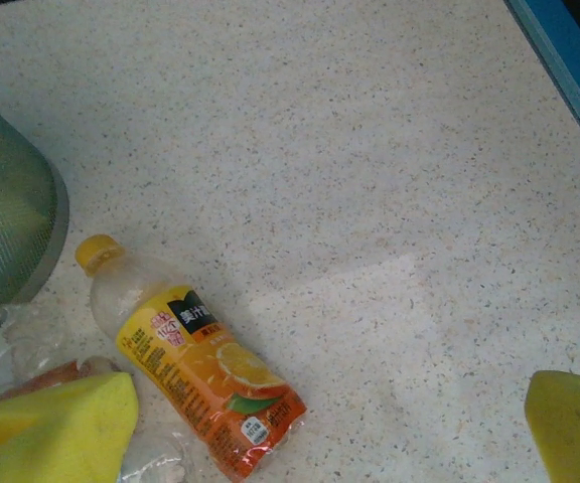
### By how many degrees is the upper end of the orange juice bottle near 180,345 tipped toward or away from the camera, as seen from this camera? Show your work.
Ends: upper 83,241; lower 275,445
Axis, lower to upper (right, down, forward): (-0.72, -0.59, 0.37)
Result: Away by 25°.

